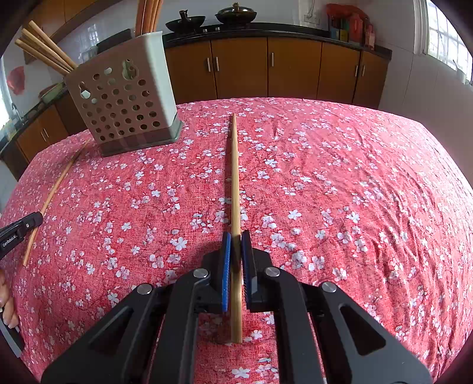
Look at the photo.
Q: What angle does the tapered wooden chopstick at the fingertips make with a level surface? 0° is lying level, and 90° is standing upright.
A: 0 degrees.
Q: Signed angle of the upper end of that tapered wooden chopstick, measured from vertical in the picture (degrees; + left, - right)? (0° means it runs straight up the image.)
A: 1
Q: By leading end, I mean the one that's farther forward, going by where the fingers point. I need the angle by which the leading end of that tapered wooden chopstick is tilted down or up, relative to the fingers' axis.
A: 35 degrees up.
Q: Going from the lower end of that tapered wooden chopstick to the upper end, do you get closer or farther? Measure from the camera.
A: Farther.
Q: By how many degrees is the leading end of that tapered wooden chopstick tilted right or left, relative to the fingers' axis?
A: 1 degree left.
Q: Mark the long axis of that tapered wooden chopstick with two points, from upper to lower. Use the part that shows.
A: (234, 113) and (237, 343)
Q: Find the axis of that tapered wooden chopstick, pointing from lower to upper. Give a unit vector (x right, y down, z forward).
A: [-0.01, -0.76, 0.65]
